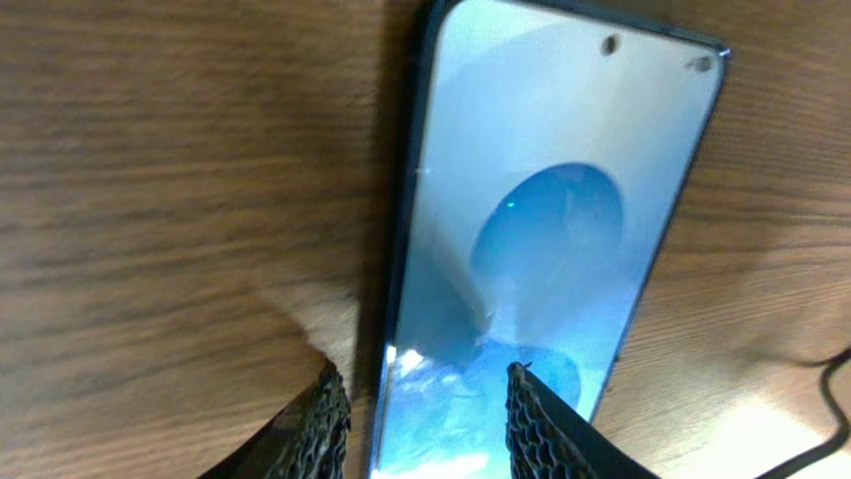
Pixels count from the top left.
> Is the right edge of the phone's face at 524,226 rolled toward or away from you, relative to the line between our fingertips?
away
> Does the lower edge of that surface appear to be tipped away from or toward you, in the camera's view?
away
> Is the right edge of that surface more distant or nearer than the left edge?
more distant
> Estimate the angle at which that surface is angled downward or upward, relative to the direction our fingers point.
1° down
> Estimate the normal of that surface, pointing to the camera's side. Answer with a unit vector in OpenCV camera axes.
x=0.42, y=0.41, z=-0.81
